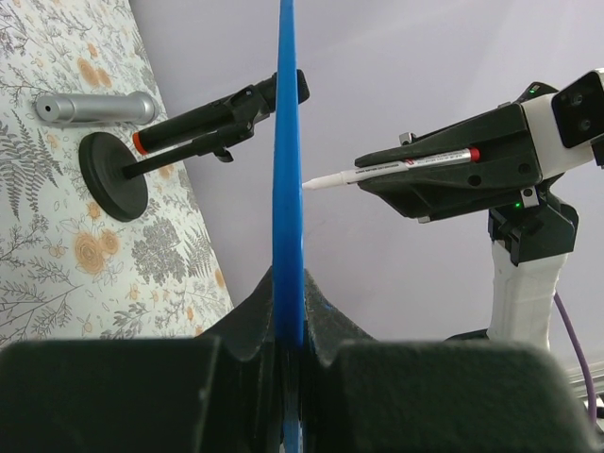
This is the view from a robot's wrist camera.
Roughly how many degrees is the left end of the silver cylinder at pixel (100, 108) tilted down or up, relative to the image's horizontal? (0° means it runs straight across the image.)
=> 1° up
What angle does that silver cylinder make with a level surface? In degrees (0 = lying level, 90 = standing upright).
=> 4°
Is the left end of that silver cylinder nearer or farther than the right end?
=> nearer
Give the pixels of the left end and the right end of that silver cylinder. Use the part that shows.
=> (35, 108) and (158, 109)
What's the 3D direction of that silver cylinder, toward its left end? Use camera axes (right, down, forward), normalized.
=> [-0.07, 0.29, -0.95]
